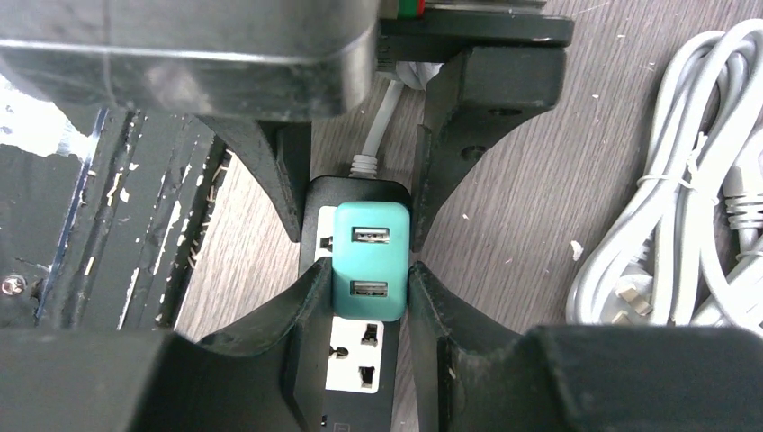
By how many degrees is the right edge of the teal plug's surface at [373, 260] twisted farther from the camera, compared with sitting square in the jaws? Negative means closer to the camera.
-2
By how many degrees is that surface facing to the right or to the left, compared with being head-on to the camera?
left by 2 deg
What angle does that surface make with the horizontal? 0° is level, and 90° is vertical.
2 deg
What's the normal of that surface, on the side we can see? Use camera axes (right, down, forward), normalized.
(-0.01, 0.02, -1.00)
